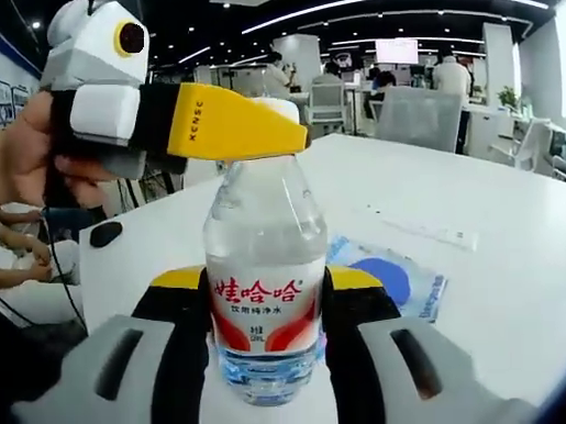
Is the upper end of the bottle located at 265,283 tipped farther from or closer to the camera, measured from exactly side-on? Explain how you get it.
Ends: upper 261,156; lower 270,406
Axis, lower to upper (right, down, forward): (-0.04, -0.99, -0.11)
Result: Closer to the camera.
